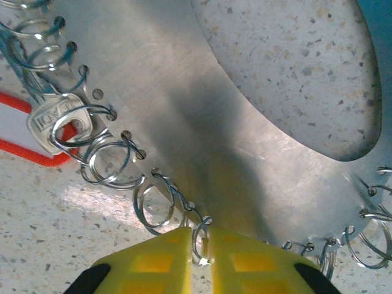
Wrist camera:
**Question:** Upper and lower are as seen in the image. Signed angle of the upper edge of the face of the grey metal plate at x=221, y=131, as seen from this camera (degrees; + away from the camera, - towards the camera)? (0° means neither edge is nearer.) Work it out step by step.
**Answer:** Normal (right, down, forward): x=-0.05, y=0.18, z=-0.98
Result: -7

